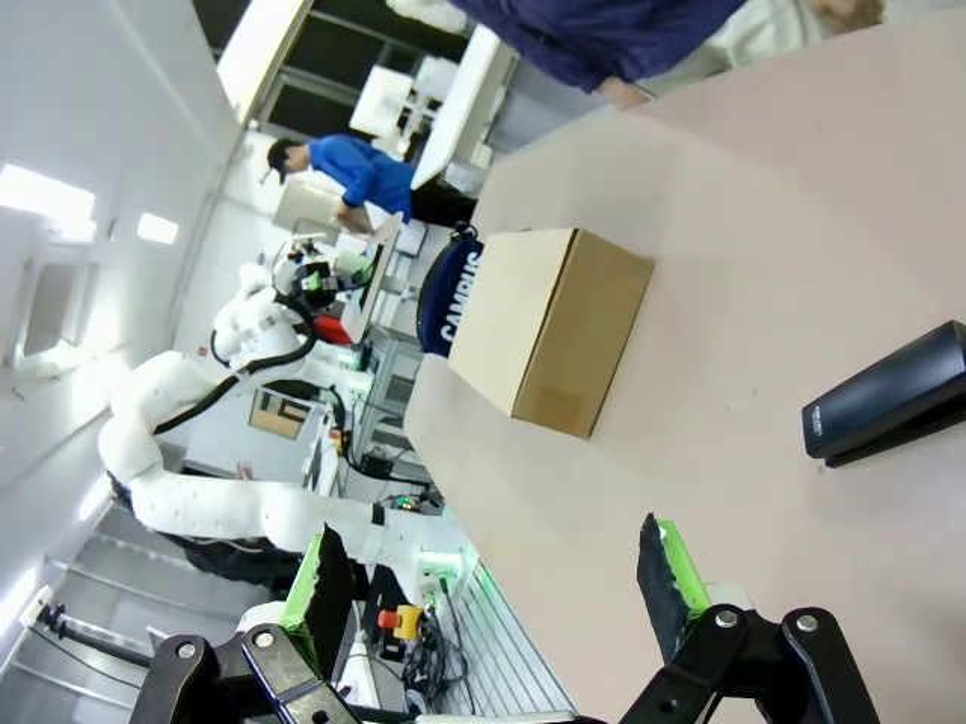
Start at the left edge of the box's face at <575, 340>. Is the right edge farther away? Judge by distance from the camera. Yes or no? Yes.
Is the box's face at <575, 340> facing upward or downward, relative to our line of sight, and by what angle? 10° down.
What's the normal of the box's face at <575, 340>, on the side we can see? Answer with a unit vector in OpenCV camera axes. (0.30, 0.18, -0.94)
